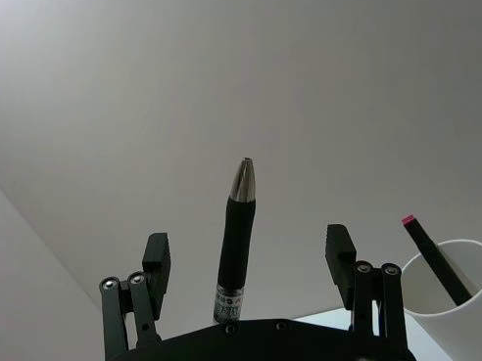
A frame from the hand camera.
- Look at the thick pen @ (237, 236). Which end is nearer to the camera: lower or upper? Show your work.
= Ends: upper (248, 158); lower (225, 324)
Axis, lower to upper (right, down, forward): (0.13, -0.93, -0.33)
Result: upper
